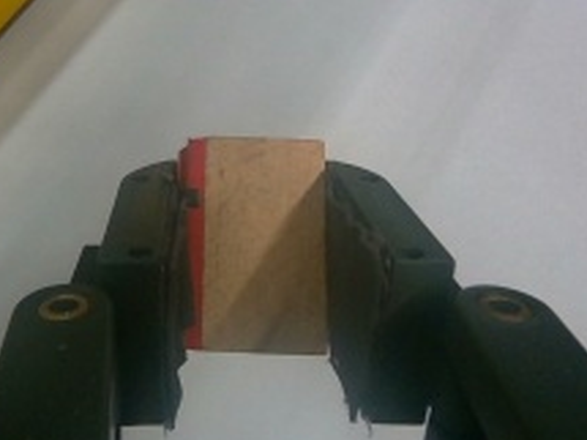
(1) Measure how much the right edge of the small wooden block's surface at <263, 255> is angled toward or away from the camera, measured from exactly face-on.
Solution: 10 deg away
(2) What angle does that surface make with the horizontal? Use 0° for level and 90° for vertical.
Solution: 20 deg
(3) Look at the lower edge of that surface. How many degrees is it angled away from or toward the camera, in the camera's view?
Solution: 5 deg away
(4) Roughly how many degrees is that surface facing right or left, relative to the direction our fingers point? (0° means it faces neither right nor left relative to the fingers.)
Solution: 3 deg right
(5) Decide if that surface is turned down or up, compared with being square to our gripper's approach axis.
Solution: Up
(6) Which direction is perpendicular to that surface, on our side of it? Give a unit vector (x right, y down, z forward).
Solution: (0.22, 0.03, -0.97)
